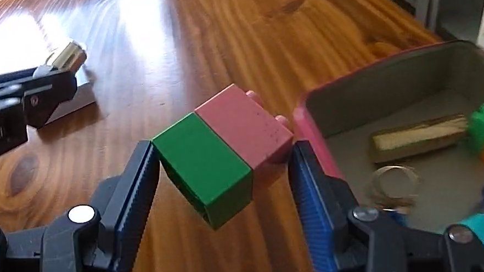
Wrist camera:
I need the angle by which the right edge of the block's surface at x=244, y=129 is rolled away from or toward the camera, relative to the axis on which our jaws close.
3 degrees toward
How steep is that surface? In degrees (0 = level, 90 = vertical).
14 degrees
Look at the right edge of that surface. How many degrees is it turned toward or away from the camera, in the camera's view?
0 degrees
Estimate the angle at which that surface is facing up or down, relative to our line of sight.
32 degrees up
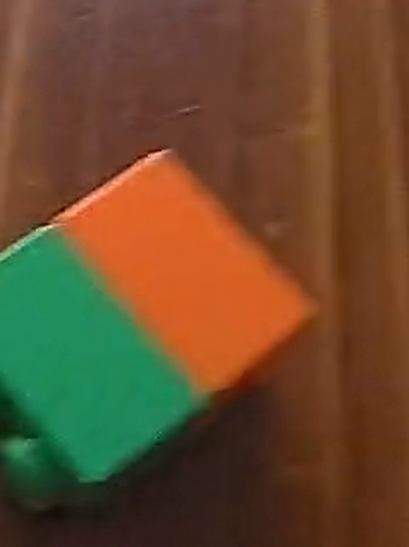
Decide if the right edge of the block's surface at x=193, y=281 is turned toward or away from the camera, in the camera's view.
away
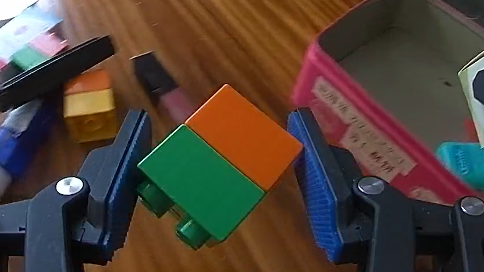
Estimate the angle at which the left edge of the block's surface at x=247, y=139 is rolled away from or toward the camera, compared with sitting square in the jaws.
6 degrees toward
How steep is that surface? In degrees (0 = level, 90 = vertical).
13 degrees
